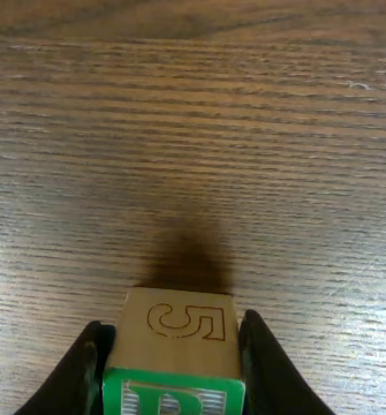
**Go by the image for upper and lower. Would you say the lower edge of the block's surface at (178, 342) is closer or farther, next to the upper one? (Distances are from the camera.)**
closer

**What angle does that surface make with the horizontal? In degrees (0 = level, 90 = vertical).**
90 deg

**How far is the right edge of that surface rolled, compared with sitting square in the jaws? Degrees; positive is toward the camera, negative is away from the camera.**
-3

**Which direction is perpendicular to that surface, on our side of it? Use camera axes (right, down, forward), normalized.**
(0.08, -0.94, -0.33)

